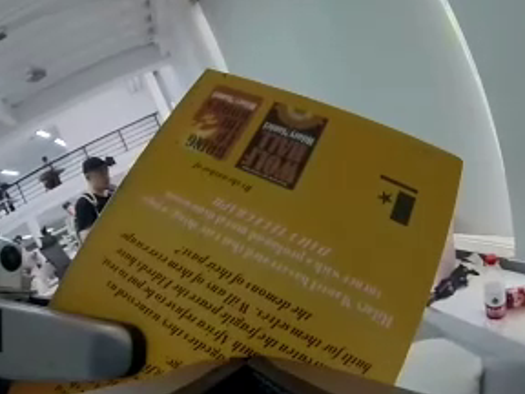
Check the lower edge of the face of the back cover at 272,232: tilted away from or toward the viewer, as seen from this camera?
Toward the viewer.
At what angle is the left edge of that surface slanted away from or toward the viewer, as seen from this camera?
Away from the viewer by 2°.
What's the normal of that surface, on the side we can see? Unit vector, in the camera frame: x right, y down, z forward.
(-0.07, -0.37, -0.93)
